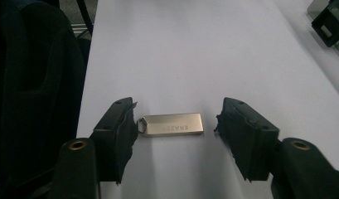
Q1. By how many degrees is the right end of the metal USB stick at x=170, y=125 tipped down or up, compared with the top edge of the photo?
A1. up by 2°

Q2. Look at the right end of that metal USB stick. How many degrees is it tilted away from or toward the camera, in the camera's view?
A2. away by 4°

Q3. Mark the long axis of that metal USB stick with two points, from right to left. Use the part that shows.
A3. x=202, y=123 and x=138, y=126

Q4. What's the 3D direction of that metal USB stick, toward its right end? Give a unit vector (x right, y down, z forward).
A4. x=1.00, y=-0.03, z=0.07

